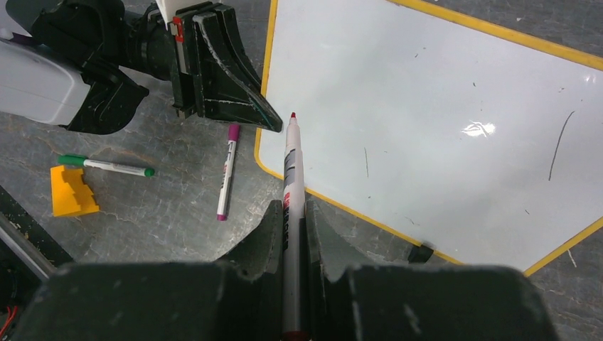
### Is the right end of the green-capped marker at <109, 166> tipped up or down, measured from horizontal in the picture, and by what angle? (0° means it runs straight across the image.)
down by 10 degrees

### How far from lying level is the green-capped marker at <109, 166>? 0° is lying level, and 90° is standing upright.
0 degrees

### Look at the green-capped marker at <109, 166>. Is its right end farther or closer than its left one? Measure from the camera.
closer

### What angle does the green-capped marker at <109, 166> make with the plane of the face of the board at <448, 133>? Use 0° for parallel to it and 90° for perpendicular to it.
12 degrees

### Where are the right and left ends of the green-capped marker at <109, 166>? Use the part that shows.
<154, 174> and <58, 157>

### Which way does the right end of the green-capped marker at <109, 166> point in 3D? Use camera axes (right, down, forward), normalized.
(0.97, 0.15, -0.16)

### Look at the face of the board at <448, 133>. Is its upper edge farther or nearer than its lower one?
nearer

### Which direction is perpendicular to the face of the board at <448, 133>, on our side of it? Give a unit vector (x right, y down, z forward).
(-0.42, 0.57, -0.70)

